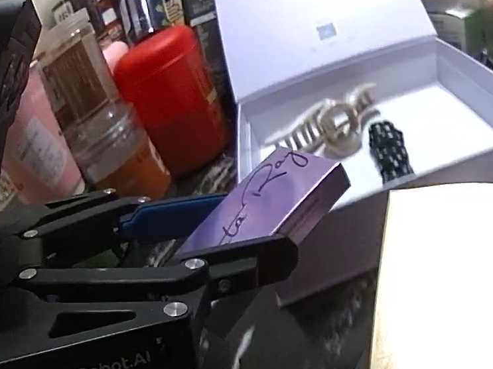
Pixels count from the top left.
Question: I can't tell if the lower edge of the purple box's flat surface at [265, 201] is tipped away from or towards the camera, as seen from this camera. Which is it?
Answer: towards

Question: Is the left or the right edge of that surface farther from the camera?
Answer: left

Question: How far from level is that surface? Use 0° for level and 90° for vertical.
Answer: 6°

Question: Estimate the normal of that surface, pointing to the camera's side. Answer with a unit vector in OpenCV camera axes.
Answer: x=-0.51, y=-0.68, z=-0.52

